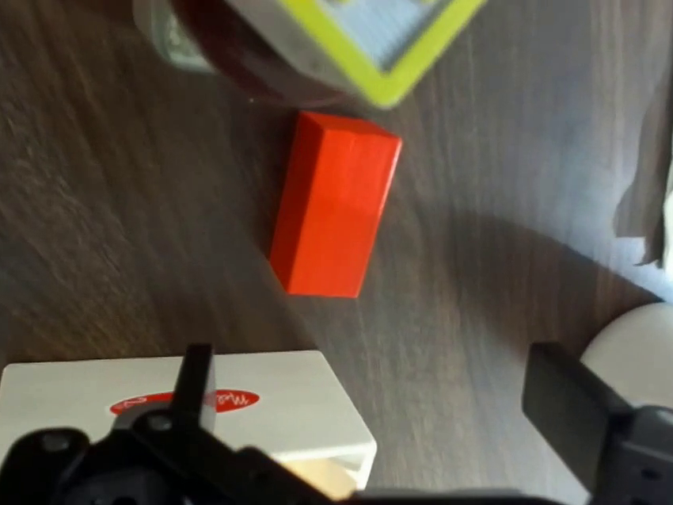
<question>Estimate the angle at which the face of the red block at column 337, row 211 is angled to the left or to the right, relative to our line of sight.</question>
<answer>22° to the right</answer>
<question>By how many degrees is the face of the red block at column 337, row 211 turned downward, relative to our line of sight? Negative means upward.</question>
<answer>25</answer>
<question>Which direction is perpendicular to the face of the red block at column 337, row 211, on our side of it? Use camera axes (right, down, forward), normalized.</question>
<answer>x=0.33, y=0.46, z=-0.82</answer>
